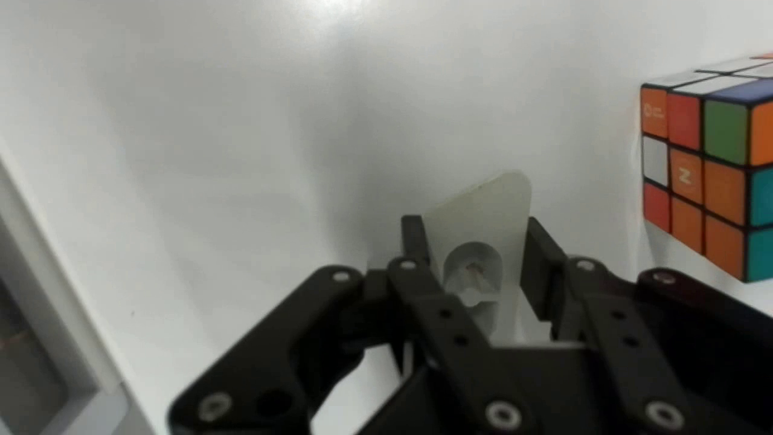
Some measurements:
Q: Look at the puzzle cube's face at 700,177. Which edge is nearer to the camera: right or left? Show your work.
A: Normal (right, down, forward): [-0.97, 0.23, 0.09]
Result: right
